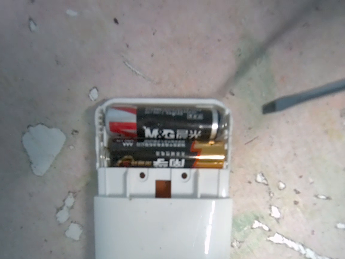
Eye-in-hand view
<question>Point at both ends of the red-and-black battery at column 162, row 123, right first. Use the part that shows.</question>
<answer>column 219, row 126 and column 105, row 120</answer>
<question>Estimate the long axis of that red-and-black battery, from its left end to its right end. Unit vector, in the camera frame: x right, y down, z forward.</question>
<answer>[1.00, 0.05, 0.07]</answer>
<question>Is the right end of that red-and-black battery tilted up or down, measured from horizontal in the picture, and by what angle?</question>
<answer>3° down.</answer>
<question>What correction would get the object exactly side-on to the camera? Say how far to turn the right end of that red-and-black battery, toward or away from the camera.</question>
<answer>Turn it 2° toward the camera.</answer>
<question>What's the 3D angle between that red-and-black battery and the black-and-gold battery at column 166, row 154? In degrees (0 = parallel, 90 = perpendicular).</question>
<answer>1°.</answer>
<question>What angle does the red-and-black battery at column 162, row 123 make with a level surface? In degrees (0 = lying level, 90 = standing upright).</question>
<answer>1°.</answer>
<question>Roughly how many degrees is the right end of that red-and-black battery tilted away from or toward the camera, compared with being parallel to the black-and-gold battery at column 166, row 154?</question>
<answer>1° toward.</answer>
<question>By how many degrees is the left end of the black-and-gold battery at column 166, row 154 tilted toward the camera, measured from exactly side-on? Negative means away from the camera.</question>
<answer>4</answer>
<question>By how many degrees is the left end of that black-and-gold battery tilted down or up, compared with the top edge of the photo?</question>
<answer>1° up.</answer>
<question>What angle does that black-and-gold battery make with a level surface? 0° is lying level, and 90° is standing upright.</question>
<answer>1°.</answer>
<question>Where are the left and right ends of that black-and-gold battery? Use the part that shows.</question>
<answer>column 106, row 153 and column 226, row 156</answer>
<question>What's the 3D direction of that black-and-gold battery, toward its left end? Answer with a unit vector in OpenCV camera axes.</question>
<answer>[-1.00, -0.03, -0.08]</answer>
